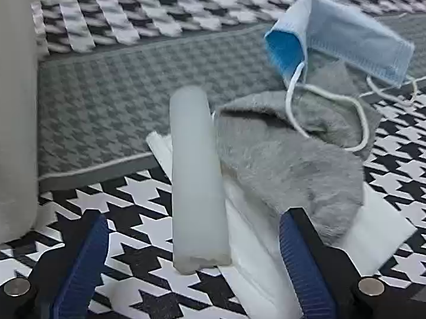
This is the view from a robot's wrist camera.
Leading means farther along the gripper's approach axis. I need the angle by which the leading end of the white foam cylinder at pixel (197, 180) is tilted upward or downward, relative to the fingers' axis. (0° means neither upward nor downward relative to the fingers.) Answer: upward by 28 deg
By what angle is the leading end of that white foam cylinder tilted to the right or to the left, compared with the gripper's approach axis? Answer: to the left by 4 deg
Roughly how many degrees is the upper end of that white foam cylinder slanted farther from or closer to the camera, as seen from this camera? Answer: farther from the camera by 40 deg
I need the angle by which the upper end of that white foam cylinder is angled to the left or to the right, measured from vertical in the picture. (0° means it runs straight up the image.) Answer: to the left by 5 deg
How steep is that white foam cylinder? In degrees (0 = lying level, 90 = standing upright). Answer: 2 deg
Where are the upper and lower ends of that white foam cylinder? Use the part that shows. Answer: (188, 86) and (205, 273)
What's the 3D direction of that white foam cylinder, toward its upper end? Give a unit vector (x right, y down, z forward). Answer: x=-0.10, y=-0.76, z=0.64
